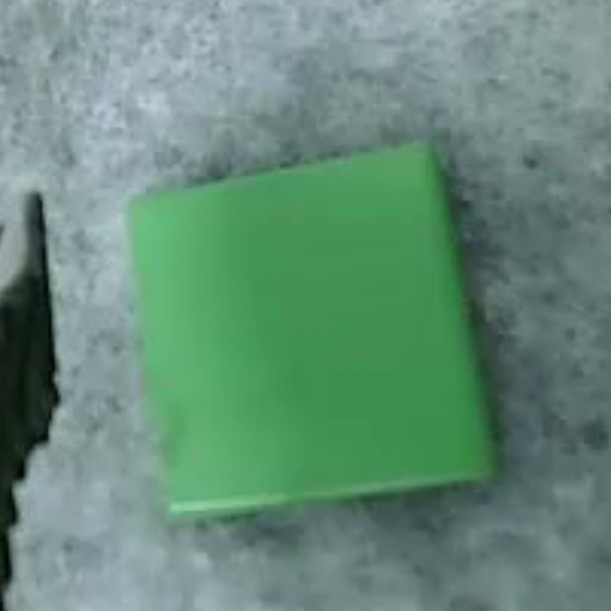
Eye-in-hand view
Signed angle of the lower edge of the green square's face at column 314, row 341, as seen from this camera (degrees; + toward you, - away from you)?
1
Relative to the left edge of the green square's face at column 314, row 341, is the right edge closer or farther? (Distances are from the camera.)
Closer.
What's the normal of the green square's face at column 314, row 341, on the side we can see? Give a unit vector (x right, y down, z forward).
x=-0.22, y=-0.05, z=-0.98
